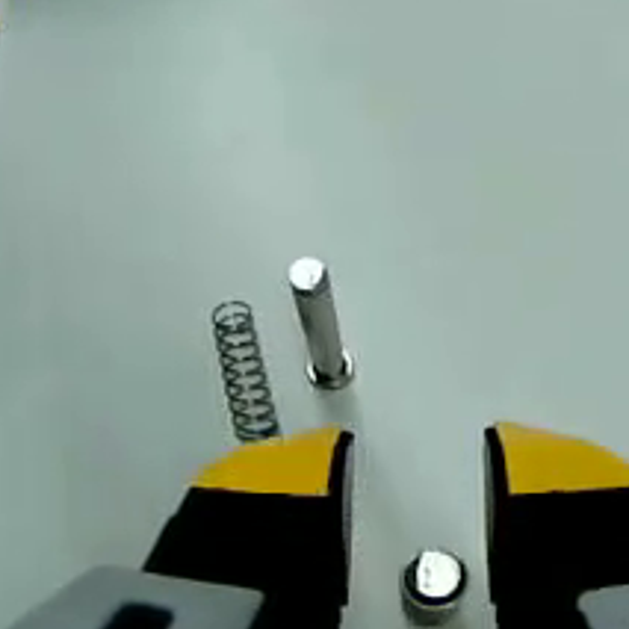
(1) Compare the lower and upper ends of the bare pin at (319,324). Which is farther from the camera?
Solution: the lower end
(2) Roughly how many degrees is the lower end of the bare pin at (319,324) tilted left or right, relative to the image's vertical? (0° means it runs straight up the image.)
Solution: right by 14°
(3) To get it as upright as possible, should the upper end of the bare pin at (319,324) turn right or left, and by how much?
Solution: turn it right by 1°
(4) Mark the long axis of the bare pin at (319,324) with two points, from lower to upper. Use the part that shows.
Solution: (335,389) and (303,258)
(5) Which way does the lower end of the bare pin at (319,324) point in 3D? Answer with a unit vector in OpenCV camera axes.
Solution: x=0.13, y=0.57, z=0.81
